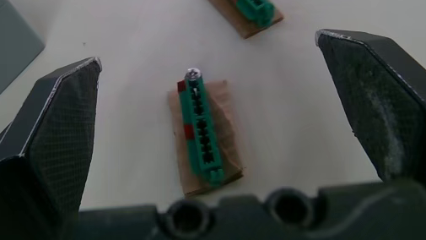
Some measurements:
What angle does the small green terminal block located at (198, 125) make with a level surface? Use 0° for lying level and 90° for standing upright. 2°
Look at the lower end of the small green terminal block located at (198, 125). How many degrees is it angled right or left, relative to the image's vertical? Right by 11°
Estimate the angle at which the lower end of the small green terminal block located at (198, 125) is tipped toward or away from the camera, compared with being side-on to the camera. Toward the camera by 26°
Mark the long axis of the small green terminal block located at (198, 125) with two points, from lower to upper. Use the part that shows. (210, 187) and (188, 69)
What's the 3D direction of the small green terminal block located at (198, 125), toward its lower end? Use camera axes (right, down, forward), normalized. x=0.19, y=0.88, z=-0.43
